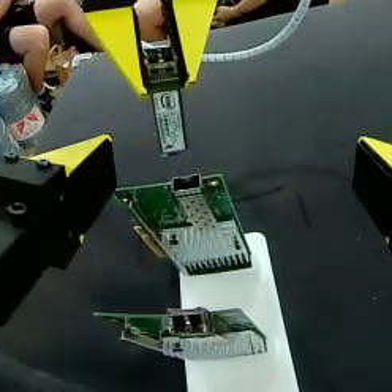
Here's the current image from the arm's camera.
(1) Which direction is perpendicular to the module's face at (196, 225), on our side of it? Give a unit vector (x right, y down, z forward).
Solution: (0.06, 0.81, -0.58)
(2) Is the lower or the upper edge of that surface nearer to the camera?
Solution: the upper edge
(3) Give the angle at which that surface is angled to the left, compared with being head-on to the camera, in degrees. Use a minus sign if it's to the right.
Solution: -7
